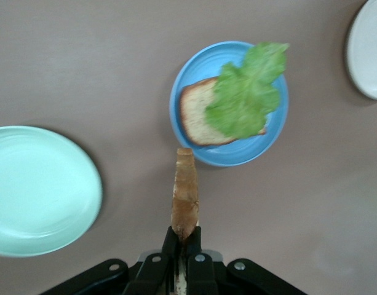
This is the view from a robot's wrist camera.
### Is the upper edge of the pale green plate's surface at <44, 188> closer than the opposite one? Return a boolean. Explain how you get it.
Normal (right, down, forward): x=0.18, y=0.24, z=-0.95
Result: True

